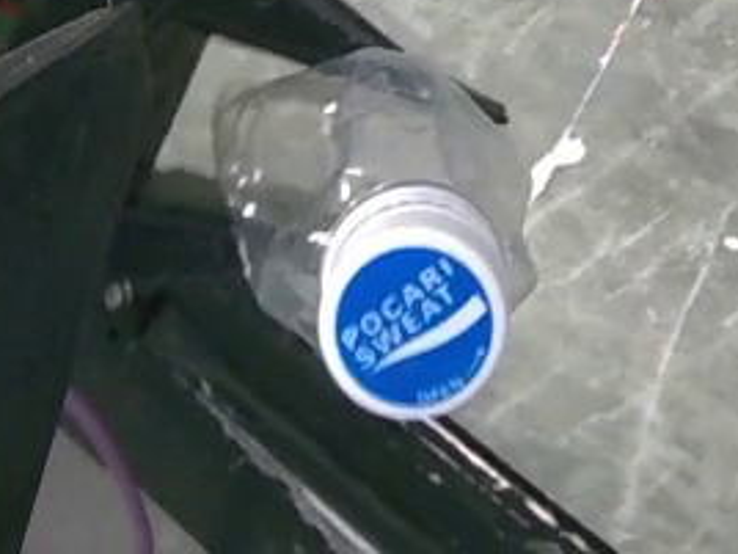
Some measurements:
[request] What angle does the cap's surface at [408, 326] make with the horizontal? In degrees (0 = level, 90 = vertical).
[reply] 26°
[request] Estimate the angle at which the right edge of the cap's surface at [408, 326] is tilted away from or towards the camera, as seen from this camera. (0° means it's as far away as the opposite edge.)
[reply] towards the camera by 2°
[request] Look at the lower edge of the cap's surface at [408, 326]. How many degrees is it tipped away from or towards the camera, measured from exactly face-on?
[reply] away from the camera by 15°
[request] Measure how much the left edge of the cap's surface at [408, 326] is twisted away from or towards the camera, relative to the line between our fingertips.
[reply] towards the camera by 4°
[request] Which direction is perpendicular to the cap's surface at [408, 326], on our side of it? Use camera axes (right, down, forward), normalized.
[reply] [-0.07, 0.21, -0.97]
